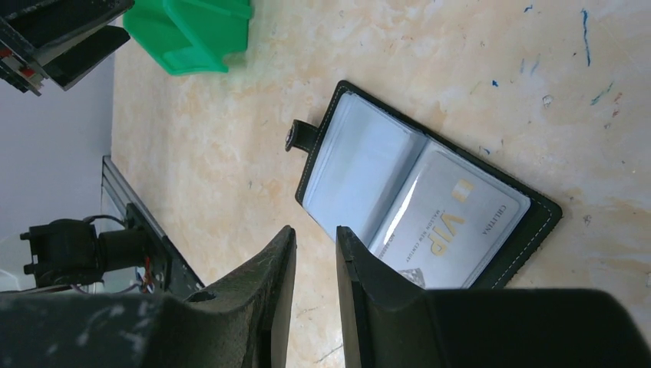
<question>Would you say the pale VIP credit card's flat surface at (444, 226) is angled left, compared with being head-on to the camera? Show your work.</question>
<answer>Normal (right, down, forward): x=-0.70, y=0.05, z=-0.71
Result: yes</answer>
